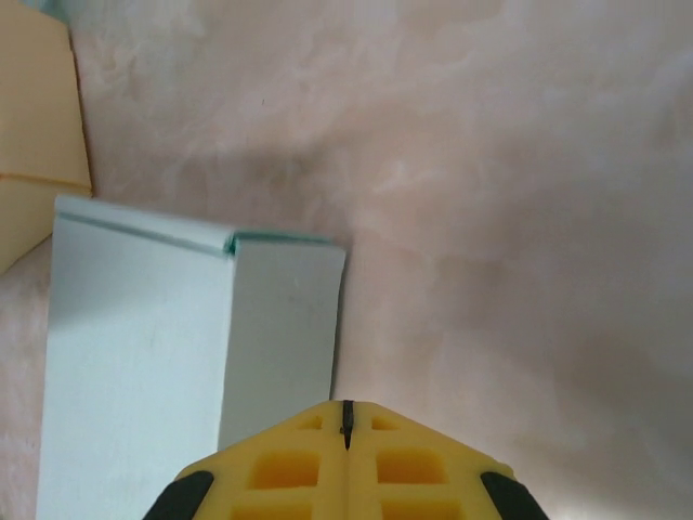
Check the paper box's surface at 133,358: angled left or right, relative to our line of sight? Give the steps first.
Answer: Normal (right, down, forward): x=-0.56, y=0.00, z=-0.83
Result: left
